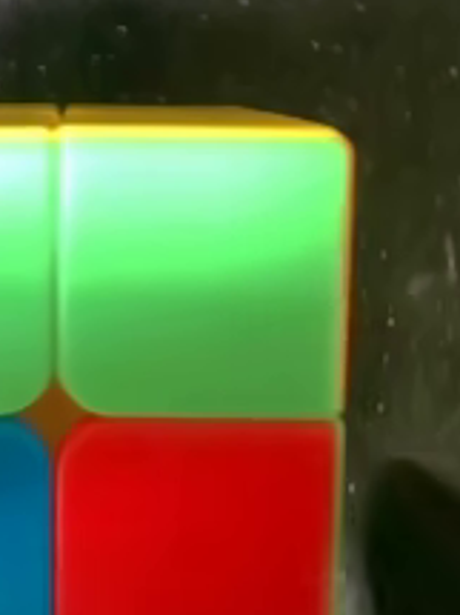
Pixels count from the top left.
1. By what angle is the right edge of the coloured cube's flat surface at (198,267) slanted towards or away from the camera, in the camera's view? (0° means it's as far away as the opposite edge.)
8 deg away from the camera
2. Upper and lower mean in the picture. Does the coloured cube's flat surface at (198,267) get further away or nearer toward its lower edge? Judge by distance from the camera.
further away
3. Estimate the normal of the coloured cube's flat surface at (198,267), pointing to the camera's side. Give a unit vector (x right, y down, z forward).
[0.16, 0.23, -0.96]
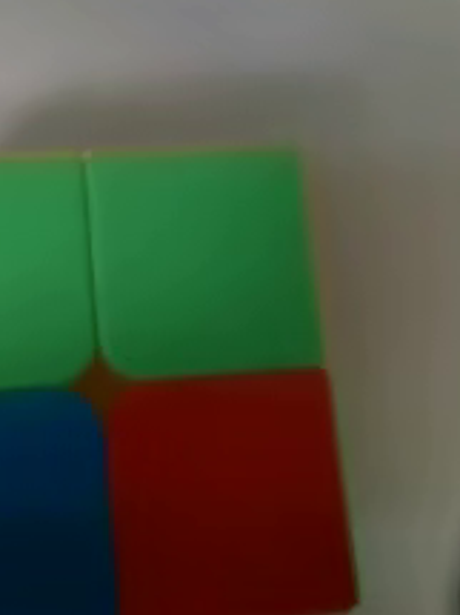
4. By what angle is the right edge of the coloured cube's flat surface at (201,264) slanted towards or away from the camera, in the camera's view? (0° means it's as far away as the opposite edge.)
16 deg away from the camera
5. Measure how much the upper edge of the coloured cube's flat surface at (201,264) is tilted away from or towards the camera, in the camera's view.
13 deg away from the camera
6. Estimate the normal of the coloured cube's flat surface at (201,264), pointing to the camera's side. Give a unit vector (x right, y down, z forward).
[0.30, -0.17, -0.94]
